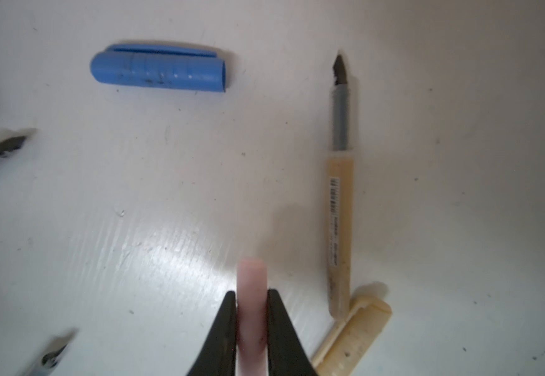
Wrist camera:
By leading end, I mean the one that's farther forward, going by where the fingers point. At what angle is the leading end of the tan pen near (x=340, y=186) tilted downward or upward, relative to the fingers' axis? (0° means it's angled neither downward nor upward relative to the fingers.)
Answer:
Up by 71°.
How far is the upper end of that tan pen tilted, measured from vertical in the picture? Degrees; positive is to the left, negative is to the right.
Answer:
-1
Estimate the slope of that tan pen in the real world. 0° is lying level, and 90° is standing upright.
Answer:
1°.
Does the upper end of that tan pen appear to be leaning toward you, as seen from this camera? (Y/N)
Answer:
Y
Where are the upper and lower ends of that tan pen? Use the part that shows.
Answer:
(x=341, y=54) and (x=338, y=320)
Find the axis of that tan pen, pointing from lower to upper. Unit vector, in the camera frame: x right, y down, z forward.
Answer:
(-0.03, -0.99, -0.16)
